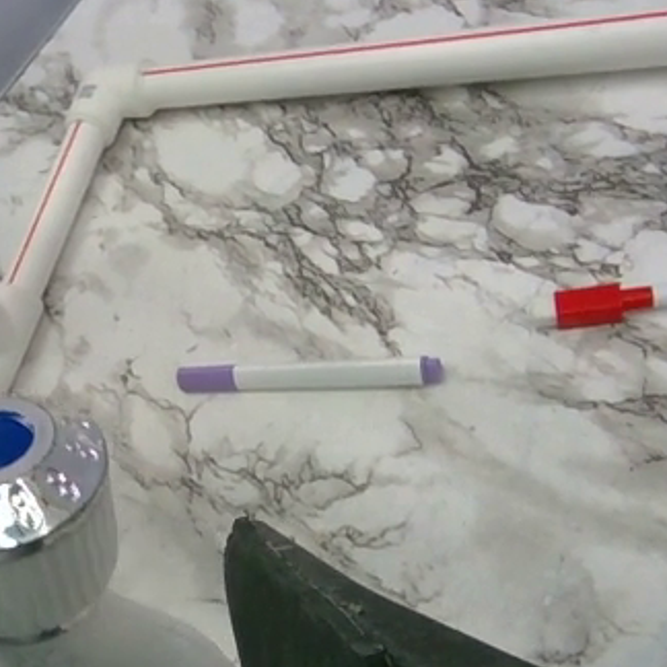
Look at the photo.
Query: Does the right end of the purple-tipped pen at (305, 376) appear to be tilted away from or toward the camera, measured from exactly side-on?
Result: toward
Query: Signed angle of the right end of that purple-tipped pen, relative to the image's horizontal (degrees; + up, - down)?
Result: 2
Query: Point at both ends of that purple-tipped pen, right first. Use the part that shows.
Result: (443, 372) and (177, 380)
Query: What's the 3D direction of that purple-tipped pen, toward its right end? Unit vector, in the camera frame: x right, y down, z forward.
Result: x=0.96, y=-0.04, z=-0.28
